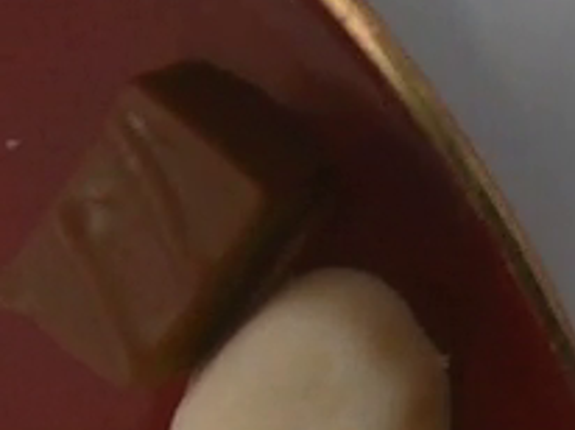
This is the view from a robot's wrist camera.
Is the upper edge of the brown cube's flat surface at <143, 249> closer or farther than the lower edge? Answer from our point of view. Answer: closer
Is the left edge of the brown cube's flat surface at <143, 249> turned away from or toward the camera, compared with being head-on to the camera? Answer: away
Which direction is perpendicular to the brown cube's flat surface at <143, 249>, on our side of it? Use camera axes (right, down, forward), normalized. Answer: x=-0.45, y=0.11, z=-0.89
